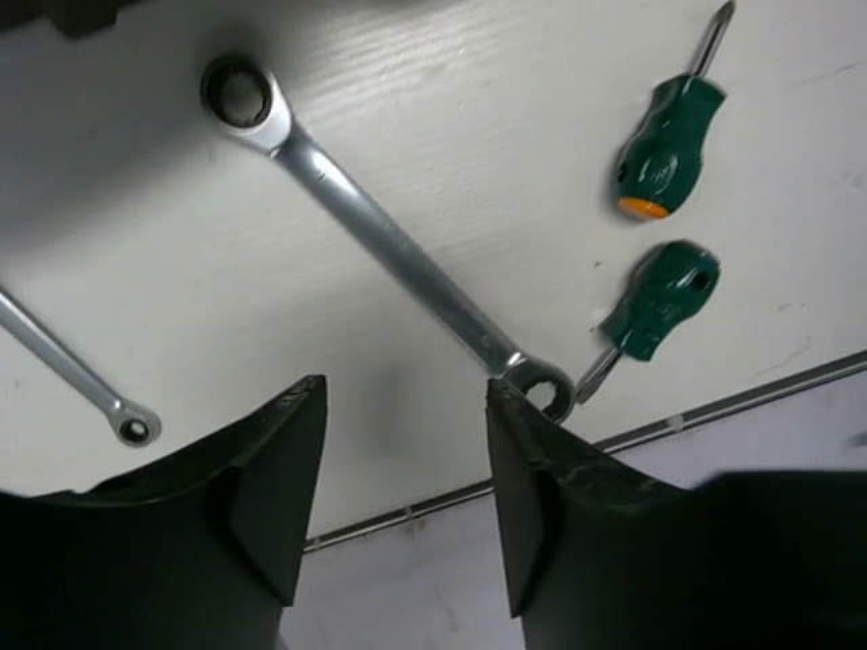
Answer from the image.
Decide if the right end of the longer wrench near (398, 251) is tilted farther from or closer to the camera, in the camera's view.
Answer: farther from the camera
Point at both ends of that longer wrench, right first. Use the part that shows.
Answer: (565, 418) and (210, 65)
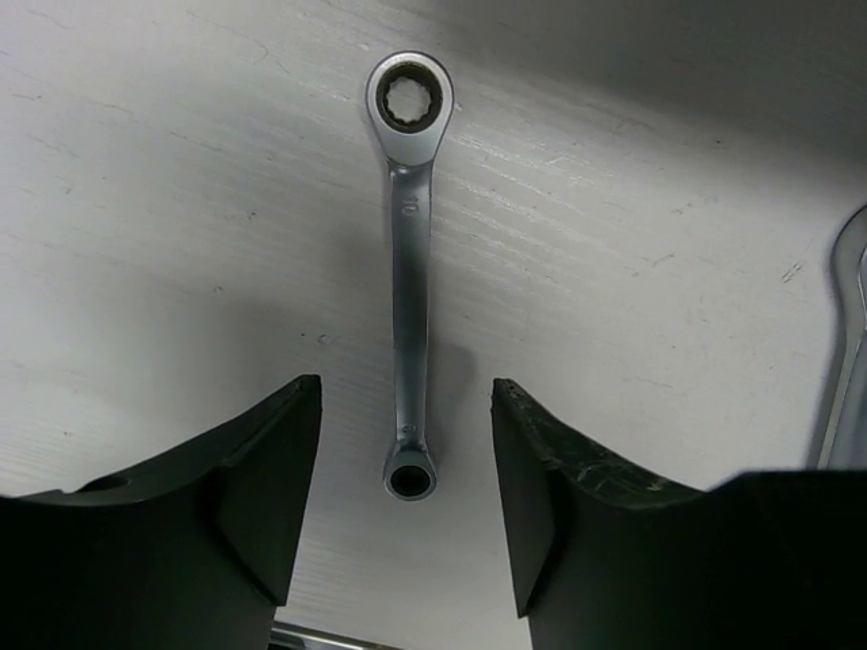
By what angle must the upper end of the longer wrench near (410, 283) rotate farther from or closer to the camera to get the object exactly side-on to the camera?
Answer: turn it farther from the camera by 23°
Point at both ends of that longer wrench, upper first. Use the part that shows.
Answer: (411, 52) and (409, 500)
